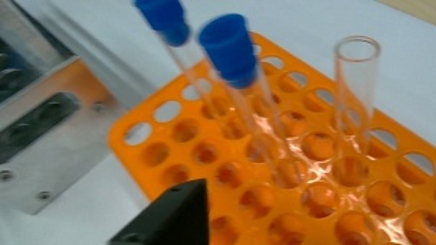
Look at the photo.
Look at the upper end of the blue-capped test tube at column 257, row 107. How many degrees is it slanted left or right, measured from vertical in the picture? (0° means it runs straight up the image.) 25° left
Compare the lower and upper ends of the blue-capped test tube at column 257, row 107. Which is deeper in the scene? Lower
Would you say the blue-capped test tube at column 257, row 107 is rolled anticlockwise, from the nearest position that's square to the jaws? Yes
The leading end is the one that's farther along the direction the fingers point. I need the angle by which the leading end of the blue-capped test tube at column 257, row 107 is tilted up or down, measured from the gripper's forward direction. 45° down
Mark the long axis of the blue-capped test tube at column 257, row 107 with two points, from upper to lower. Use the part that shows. column 215, row 18 and column 293, row 186
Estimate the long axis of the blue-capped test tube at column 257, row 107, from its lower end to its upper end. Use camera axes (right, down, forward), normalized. [-0.38, -0.57, -0.73]
